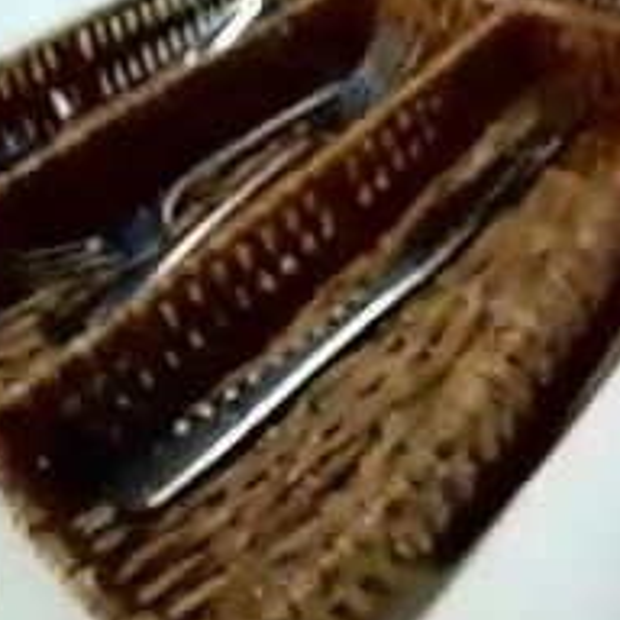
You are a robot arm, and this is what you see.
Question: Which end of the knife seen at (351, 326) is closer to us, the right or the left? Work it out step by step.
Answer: Ends: right (569, 123); left (116, 504)
Axis, left to right (right, down, forward): x=0.73, y=-0.59, z=0.35
Result: The left end

